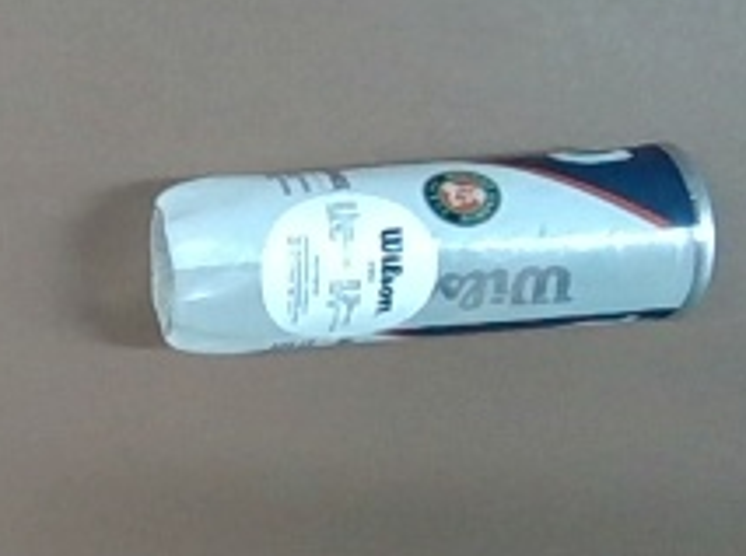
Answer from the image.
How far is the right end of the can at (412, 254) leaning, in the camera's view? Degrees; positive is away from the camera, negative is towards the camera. 19
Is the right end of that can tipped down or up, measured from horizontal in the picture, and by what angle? 6 degrees up
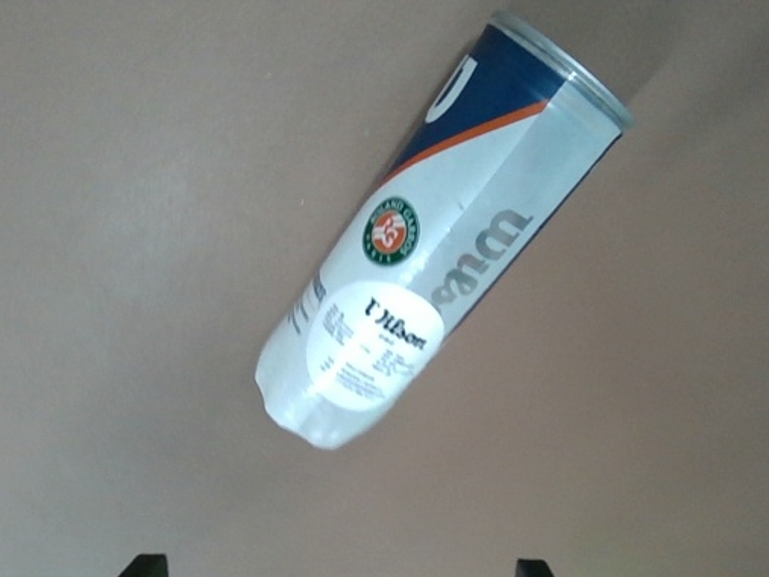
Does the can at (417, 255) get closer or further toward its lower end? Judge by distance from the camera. further
